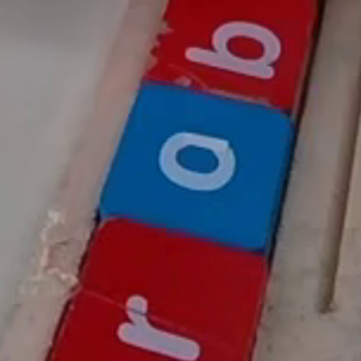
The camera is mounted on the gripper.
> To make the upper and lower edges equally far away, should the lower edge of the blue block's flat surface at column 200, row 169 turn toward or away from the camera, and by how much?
turn it away from the camera by 31 degrees
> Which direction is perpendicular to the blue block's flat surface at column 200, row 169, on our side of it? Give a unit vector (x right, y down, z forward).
[0.03, -0.51, -0.86]
